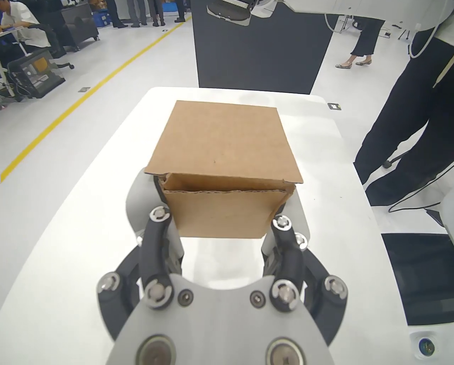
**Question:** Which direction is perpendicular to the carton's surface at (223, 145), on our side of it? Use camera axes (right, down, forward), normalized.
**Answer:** x=0.09, y=-0.60, z=-0.79

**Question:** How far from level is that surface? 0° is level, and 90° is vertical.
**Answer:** 5°

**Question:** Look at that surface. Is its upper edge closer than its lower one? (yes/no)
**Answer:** no

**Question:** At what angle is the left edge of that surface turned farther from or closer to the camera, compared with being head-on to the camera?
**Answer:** closer by 6°

